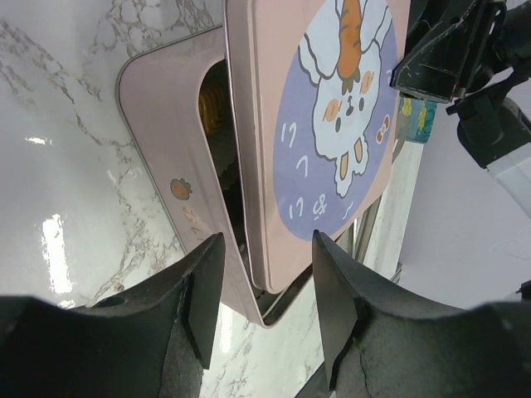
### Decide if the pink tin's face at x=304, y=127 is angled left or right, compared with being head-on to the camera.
right

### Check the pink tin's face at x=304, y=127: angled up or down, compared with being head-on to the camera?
down

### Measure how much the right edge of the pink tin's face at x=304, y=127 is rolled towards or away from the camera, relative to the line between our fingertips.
51 degrees away from the camera

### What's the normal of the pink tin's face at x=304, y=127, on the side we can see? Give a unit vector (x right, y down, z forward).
(0.77, 0.29, -0.57)

